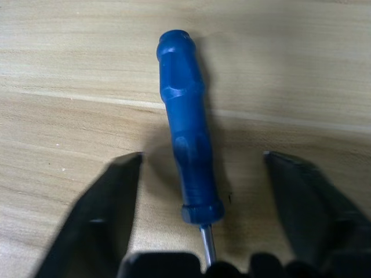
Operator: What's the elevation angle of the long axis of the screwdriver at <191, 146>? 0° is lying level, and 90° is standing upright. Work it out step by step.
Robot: Ends: upper <171, 30>; lower <212, 265>
Axis, lower to upper (right, down, forward): x=-0.17, y=-0.98, z=0.14
Up: x=-0.12, y=-0.21, z=-0.97
Result: 5°
